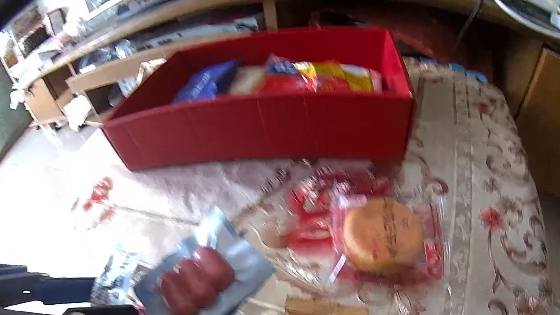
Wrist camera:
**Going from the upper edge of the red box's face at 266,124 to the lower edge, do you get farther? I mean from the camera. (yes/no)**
Yes

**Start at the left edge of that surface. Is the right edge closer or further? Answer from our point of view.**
Closer

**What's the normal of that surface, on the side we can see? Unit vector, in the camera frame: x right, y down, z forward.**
[-0.17, 0.66, -0.74]

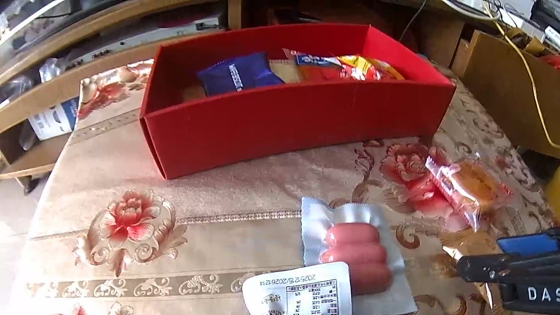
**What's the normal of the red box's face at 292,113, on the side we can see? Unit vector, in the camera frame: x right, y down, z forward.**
[0.27, 0.63, -0.73]

